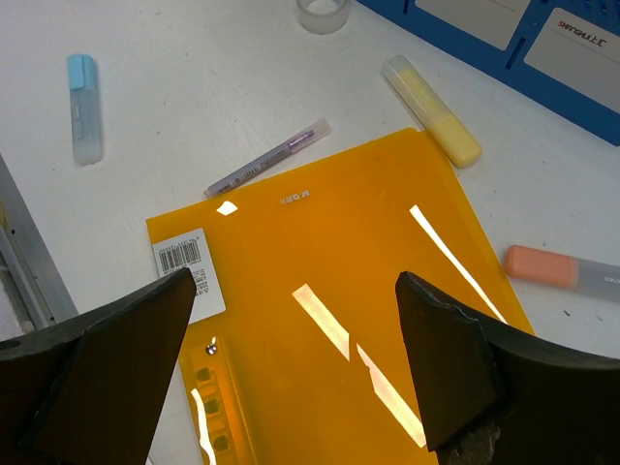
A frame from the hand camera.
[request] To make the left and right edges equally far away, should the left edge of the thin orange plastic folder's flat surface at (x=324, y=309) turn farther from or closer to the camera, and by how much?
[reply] Turn it 2° closer to the camera
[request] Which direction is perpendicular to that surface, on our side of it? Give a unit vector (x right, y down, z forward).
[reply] [-0.07, -0.32, -0.95]
